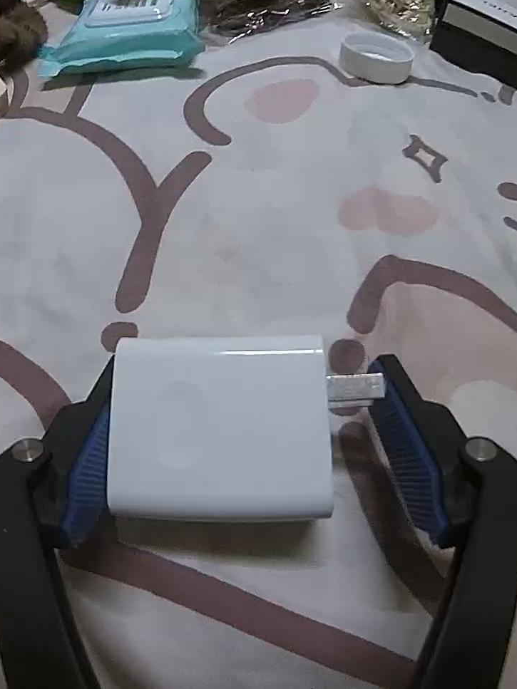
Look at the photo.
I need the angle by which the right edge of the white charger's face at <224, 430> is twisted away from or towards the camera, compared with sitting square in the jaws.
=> Towards by 2 degrees.
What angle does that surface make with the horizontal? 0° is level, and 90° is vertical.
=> 10 degrees.
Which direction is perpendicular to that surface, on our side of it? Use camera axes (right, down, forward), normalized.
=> [0.00, -0.33, -0.94]
